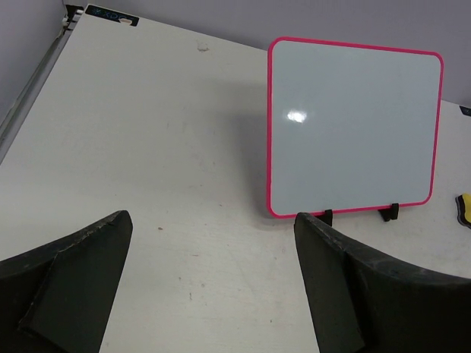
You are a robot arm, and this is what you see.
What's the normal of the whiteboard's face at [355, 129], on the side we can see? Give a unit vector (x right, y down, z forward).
(0.33, 0.10, -0.94)
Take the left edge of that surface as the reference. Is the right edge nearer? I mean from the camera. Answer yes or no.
no
